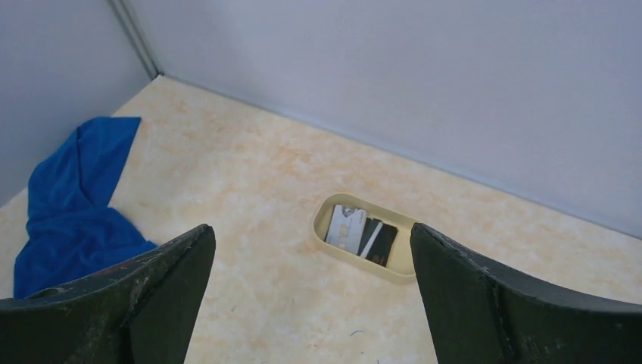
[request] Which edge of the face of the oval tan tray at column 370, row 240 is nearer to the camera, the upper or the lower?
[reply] the lower edge
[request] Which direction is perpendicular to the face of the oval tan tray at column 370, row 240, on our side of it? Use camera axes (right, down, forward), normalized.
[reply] [0.08, -0.55, -0.83]
